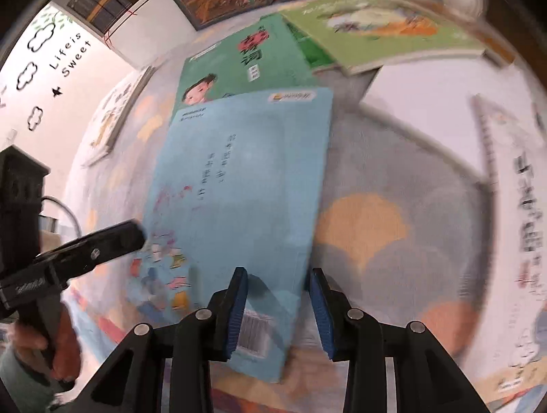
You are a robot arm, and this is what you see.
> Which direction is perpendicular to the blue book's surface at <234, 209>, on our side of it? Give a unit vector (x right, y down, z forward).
(-0.37, -0.23, -0.90)
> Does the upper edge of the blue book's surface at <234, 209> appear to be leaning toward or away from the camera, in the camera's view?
away from the camera
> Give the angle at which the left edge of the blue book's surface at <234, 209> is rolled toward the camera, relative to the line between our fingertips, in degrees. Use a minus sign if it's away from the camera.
-21
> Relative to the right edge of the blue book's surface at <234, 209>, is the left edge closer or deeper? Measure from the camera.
deeper
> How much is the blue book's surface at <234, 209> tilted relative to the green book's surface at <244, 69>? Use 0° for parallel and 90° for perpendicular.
3 degrees
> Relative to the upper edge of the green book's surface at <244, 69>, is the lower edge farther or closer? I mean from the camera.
closer
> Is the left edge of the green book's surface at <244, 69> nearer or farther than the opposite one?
farther
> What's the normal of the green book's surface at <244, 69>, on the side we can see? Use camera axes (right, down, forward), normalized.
(-0.41, -0.25, -0.88)
